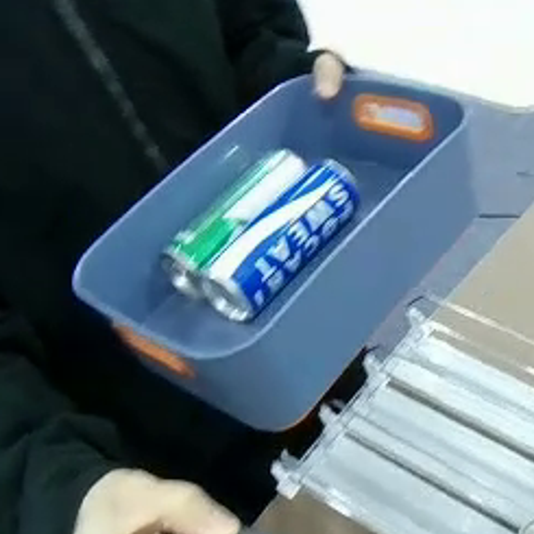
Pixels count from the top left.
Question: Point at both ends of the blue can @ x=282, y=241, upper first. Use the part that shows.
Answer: x=349, y=173 and x=217, y=311

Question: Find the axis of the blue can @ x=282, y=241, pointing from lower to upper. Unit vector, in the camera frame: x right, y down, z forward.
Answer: (0.63, -0.67, 0.39)

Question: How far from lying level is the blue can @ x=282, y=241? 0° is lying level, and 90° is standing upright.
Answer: 0°

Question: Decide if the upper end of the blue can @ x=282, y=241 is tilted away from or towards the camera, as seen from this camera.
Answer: Away from the camera

